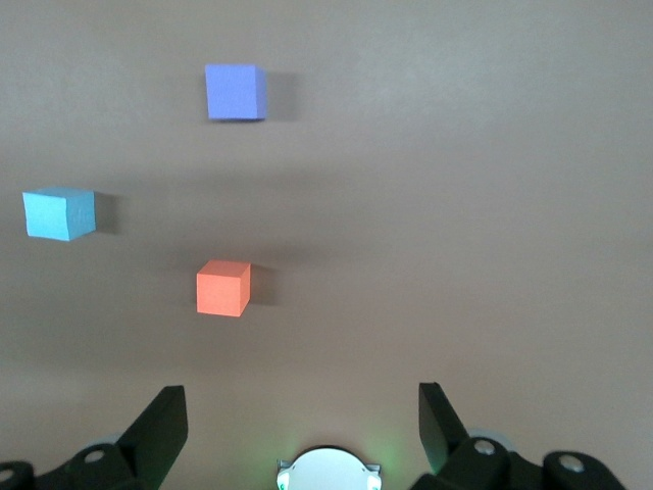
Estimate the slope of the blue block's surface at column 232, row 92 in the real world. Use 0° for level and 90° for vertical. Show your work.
Normal (right, down, forward): x=-0.07, y=0.39, z=-0.92
Up: x=-0.07, y=0.31, z=-0.95
Result: 5°
